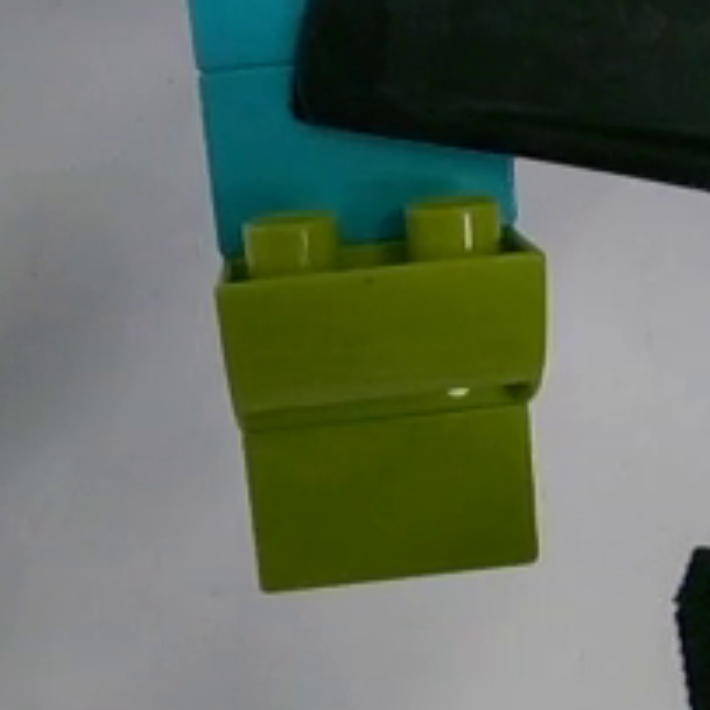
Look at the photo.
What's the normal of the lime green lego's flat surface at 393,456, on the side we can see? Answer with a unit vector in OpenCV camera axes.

x=0.01, y=0.34, z=-0.94

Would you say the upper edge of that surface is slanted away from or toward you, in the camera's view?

Toward me

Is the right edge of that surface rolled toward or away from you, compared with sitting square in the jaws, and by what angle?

1 degree away from me

